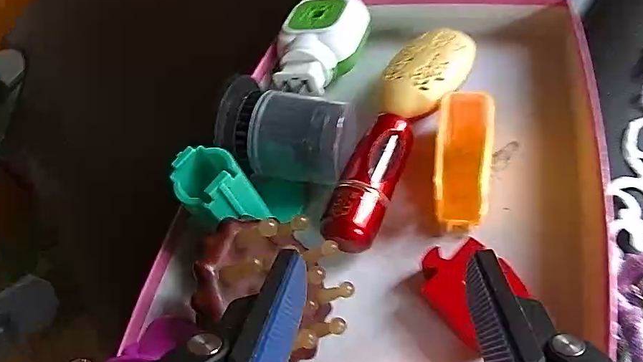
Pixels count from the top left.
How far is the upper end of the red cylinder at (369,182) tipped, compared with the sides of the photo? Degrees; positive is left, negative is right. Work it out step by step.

Ends: upper (399,116); lower (338,248)
Result: -25

